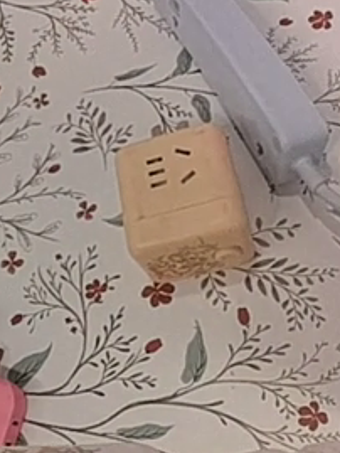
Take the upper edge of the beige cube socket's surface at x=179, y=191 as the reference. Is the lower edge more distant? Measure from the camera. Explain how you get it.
Normal (right, down, forward): (-0.22, -0.36, -0.91)
Result: no
